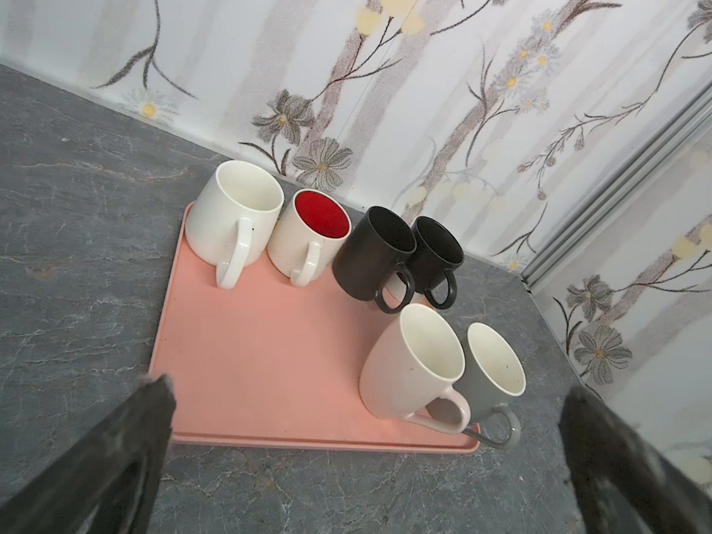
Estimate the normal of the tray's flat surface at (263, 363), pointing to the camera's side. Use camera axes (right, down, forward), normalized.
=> [0.53, -0.62, -0.58]
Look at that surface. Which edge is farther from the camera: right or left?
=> the right edge
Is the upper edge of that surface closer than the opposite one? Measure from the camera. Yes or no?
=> no
